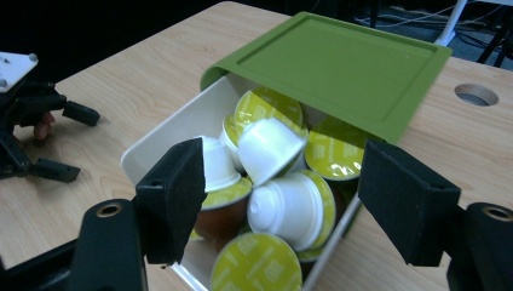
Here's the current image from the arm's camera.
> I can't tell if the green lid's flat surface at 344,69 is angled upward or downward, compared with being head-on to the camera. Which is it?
up
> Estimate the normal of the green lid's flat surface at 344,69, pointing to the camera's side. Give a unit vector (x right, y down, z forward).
x=-0.07, y=-0.68, z=-0.73
